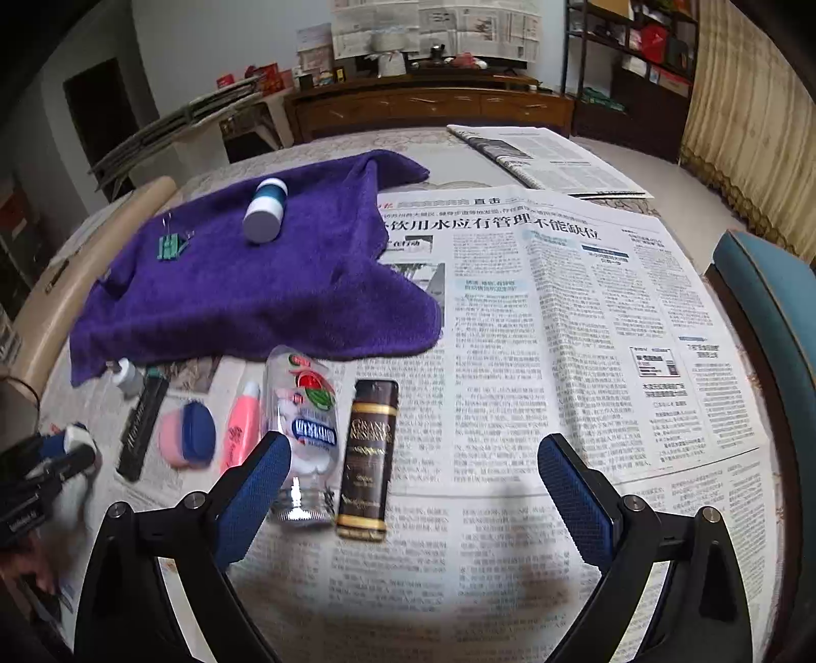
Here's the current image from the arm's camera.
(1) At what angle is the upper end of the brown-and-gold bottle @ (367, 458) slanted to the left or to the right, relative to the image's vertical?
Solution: 8 degrees right
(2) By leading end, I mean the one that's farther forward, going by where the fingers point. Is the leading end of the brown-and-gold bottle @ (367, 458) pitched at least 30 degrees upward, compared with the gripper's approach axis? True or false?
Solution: true
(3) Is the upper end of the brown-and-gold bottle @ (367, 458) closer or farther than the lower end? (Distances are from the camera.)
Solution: farther
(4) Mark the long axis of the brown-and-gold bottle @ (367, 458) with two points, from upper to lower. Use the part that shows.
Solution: (379, 377) and (357, 539)
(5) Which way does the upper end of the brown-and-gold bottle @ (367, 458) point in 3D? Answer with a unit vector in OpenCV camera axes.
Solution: x=0.09, y=-0.80, z=0.60
